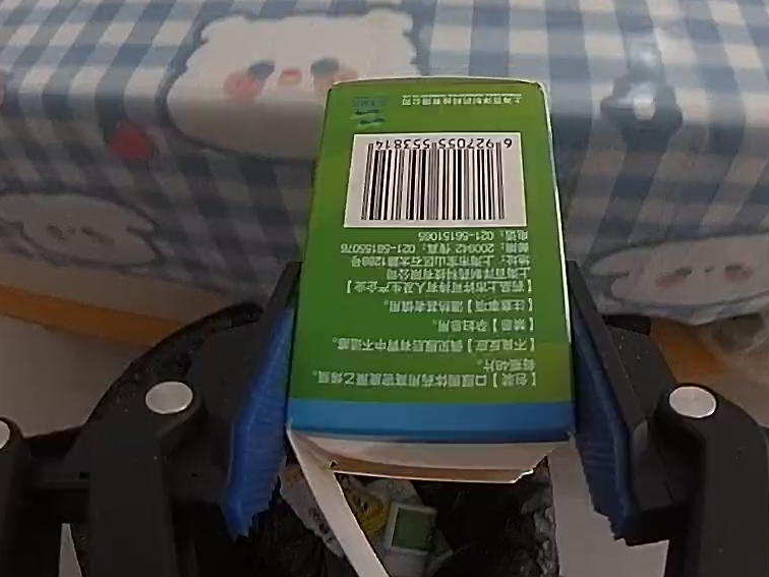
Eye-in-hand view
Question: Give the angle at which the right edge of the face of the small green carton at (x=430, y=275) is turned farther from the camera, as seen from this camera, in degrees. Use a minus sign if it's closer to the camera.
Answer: -4

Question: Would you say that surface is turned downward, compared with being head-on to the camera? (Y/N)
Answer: N

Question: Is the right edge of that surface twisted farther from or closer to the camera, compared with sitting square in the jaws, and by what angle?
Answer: closer to the camera by 4 degrees

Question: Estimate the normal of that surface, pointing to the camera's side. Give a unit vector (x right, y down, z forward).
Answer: x=-0.13, y=-0.38, z=-0.92

